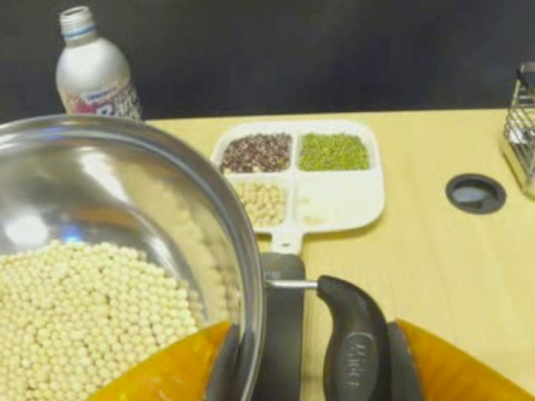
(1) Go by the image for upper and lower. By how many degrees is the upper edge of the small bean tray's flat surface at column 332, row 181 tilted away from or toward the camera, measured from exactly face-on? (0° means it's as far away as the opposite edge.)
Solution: 49° away.
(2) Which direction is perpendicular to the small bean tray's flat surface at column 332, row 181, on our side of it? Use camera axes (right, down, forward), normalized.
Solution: (-0.15, -0.73, -0.67)
